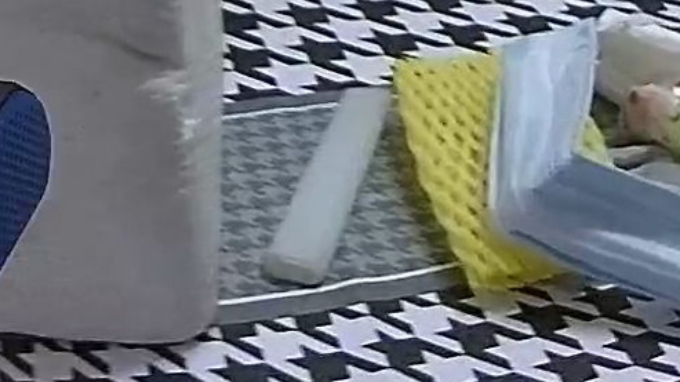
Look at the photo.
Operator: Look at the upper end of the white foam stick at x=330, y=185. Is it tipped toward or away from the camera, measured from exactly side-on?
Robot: Away
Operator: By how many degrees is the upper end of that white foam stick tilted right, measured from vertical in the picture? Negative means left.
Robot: 23
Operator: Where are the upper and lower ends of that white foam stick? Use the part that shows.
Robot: x=373, y=82 and x=285, y=287
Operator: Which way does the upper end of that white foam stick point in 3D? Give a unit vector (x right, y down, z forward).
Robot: x=0.27, y=-0.66, z=0.71
